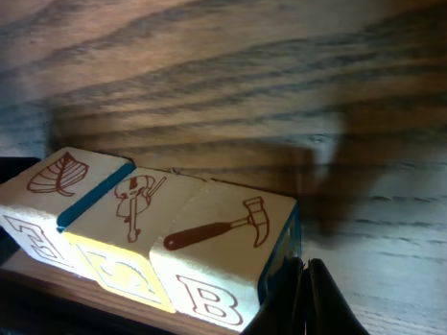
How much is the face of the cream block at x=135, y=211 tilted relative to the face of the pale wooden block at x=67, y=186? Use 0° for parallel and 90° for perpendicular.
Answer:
1 deg.
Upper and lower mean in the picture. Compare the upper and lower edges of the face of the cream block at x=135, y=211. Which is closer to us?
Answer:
Lower.
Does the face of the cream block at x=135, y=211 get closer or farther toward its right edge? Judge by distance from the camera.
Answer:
Closer.
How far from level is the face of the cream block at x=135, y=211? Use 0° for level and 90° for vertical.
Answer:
90 deg.
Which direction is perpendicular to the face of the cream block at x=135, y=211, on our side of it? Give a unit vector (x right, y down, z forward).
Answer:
[-0.18, -0.79, -0.58]
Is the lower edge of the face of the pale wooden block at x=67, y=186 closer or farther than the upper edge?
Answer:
Closer.
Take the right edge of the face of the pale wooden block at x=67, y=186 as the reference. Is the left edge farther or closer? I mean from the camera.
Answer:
Farther.
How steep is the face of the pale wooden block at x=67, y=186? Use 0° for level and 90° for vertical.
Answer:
89 deg.
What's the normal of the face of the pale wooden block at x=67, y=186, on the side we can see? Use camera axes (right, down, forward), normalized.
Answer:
[-0.17, -0.80, -0.58]
